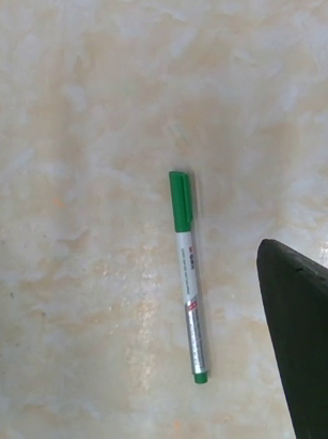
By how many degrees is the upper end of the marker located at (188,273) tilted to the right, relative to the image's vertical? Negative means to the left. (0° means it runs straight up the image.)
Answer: -6
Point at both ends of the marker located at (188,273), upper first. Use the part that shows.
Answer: (178,171) and (200,383)
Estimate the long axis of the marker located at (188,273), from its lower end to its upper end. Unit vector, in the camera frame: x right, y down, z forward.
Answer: (-0.10, -1.00, -0.01)
